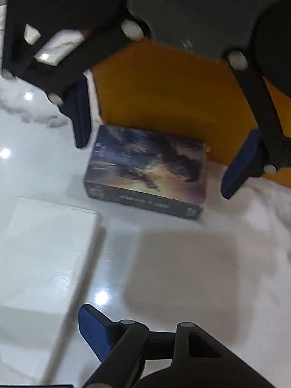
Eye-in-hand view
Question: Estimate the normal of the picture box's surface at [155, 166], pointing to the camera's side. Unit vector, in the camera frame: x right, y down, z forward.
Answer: (0.05, -0.48, -0.88)

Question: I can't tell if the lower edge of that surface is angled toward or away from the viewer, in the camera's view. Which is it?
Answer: Toward

